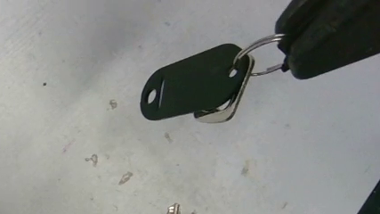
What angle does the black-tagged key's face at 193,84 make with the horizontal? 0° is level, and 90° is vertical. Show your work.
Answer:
Normal (right, down, forward): x=-0.61, y=-0.10, z=-0.78
Up: x=0.67, y=-0.29, z=-0.68
Result: 81 deg
